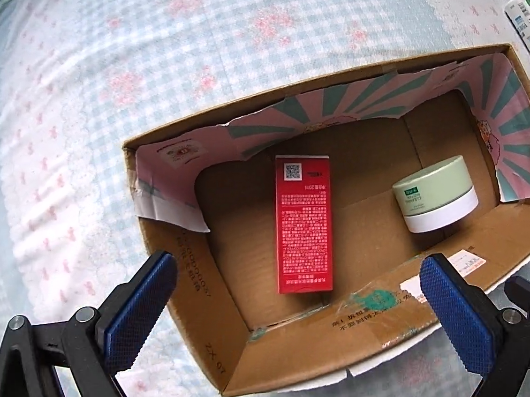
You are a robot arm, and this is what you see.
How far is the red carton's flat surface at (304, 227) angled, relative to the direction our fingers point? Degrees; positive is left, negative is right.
-9
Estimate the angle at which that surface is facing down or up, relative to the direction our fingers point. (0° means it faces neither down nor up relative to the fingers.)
Up by 24 degrees
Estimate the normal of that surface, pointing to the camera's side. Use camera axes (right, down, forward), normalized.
[0.03, -0.06, -1.00]
